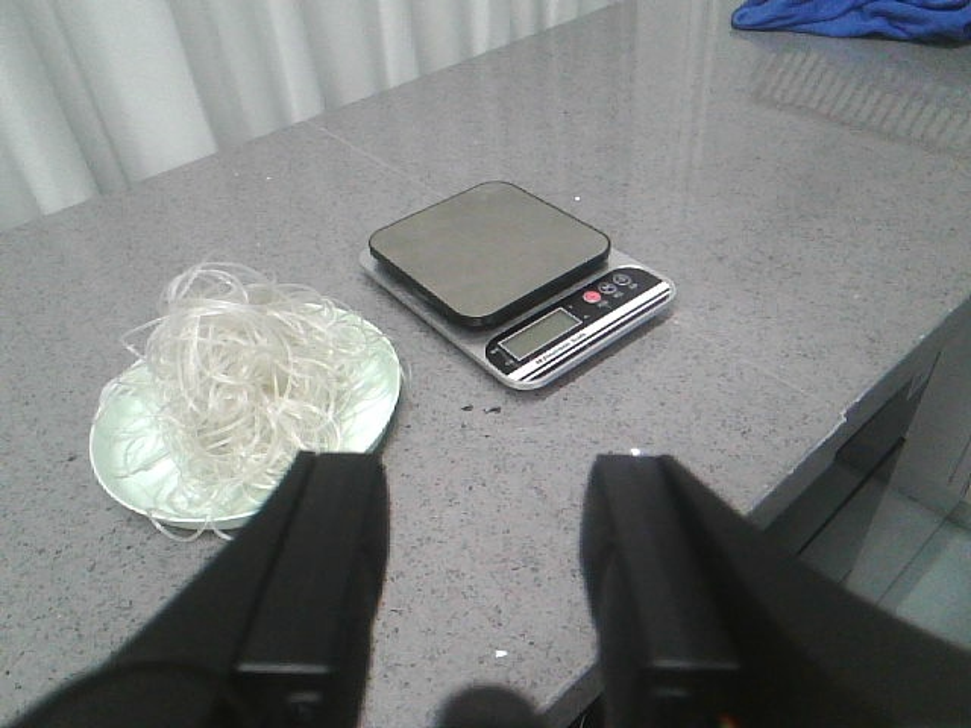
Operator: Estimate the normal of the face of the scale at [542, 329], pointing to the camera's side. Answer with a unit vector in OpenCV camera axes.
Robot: x=0.00, y=-0.68, z=-0.73
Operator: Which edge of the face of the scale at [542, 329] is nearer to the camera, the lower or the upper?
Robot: The lower edge.
